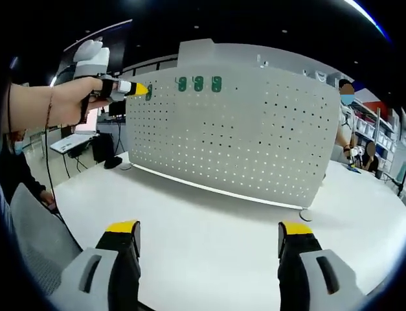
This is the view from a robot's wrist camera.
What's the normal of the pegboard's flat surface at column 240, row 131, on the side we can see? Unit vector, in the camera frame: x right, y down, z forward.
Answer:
[-0.37, 0.30, -0.88]
